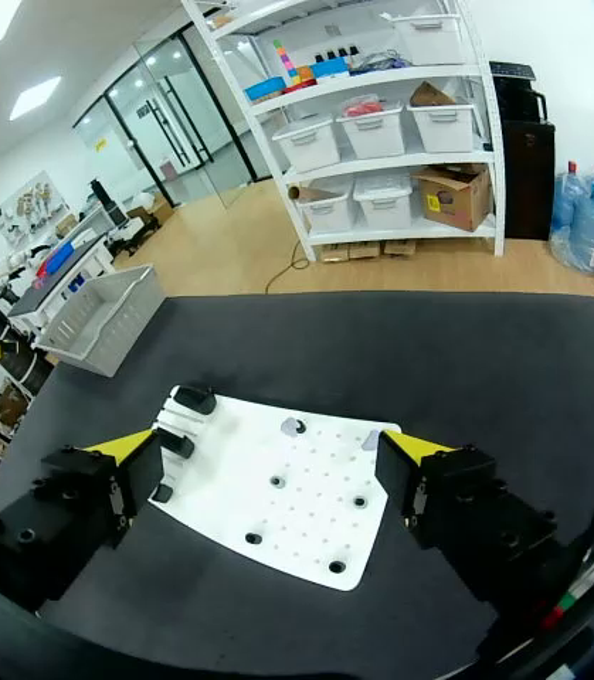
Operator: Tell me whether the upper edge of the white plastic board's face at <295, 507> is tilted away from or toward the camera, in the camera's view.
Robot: Away from the camera
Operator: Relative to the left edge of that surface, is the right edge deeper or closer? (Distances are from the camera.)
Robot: Closer
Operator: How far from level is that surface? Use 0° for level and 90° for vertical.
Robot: 2 deg
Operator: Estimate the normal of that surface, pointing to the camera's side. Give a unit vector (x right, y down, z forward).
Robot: [-0.33, -0.62, -0.71]
